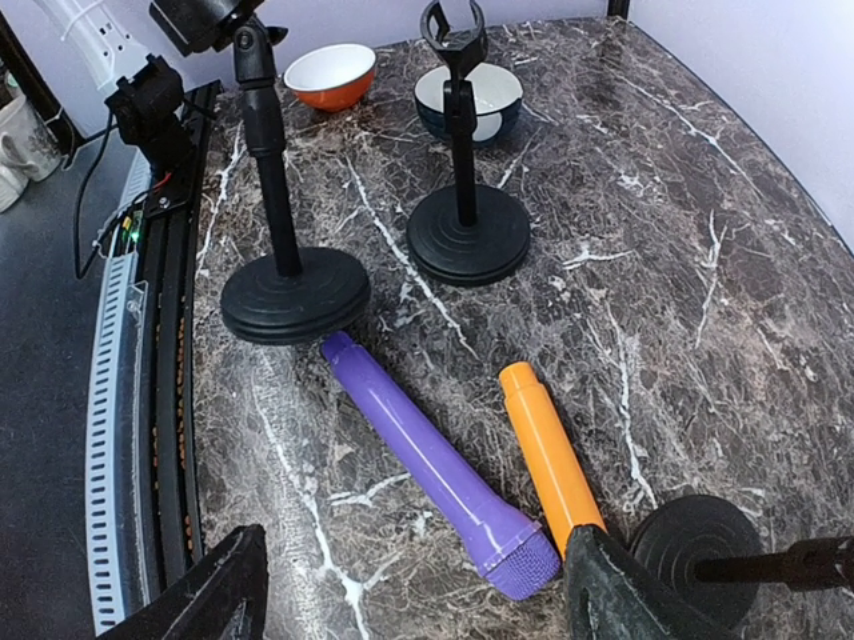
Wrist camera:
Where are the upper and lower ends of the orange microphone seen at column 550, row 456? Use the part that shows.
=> column 514, row 365 and column 584, row 548
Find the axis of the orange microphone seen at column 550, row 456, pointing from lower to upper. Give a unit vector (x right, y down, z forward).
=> x=-0.27, y=-0.80, z=0.53
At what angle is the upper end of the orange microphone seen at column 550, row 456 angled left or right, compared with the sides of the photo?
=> 21° left.
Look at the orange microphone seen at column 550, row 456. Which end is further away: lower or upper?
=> The upper end.
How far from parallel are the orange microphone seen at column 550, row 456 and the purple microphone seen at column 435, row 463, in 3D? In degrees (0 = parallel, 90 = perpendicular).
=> 22°.
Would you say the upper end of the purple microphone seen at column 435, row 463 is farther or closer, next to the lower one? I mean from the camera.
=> Farther.
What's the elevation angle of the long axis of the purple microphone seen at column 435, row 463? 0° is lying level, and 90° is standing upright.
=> 6°.
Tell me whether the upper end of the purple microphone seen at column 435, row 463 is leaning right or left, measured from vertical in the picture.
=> Left.
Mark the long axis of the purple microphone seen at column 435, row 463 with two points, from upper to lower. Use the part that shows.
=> column 332, row 335 and column 542, row 587
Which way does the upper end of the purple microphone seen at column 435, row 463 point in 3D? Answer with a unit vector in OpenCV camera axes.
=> x=-0.60, y=-0.61, z=0.52
